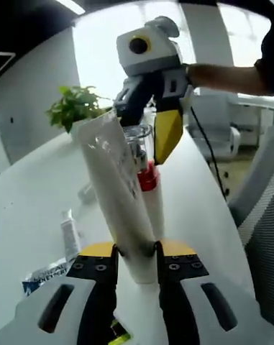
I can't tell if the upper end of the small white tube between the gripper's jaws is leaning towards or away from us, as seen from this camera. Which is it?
towards

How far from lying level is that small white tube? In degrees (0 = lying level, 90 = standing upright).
89°

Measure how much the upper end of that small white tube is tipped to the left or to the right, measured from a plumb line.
1° left

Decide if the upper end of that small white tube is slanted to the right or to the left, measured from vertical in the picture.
left

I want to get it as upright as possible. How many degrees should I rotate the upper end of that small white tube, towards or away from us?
turn it 1° towards us

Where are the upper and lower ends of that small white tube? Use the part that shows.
[97, 114] and [149, 283]

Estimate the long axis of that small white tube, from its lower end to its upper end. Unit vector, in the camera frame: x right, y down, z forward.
x=-0.18, y=-0.87, z=-0.46

